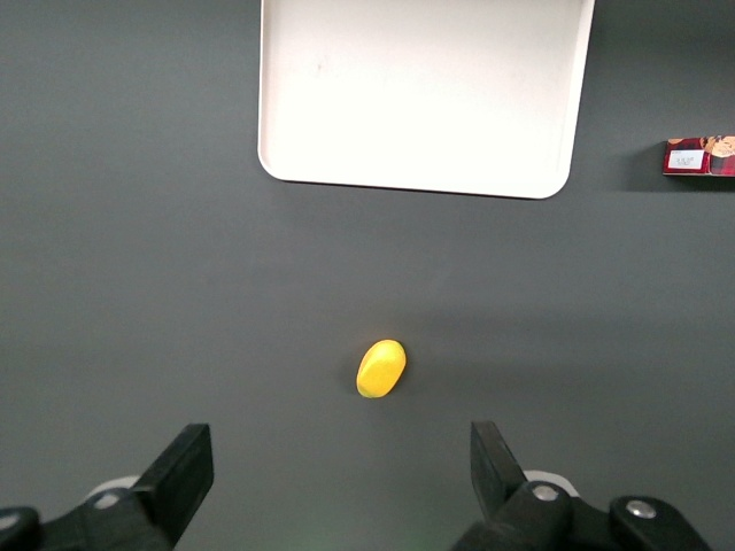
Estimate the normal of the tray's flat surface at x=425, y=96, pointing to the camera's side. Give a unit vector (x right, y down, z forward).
(-0.04, 0.20, -0.98)
